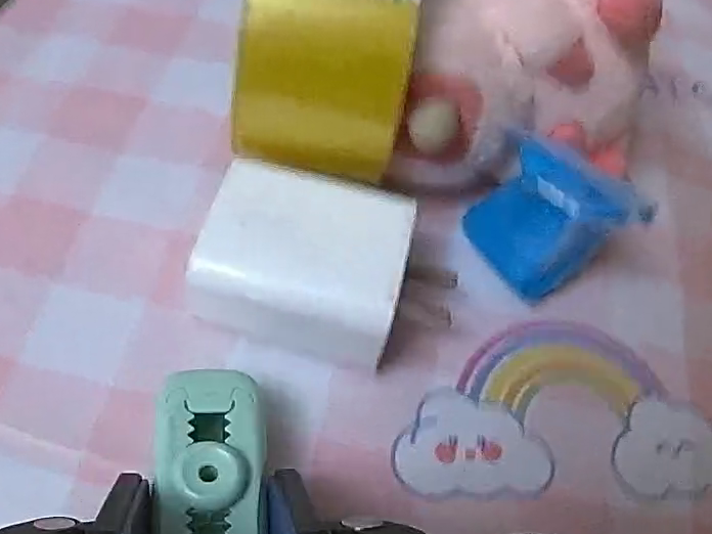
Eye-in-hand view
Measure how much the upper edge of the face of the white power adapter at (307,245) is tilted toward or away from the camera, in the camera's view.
away by 35 degrees

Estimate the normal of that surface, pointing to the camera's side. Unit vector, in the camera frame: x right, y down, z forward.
x=0.14, y=-0.55, z=-0.82

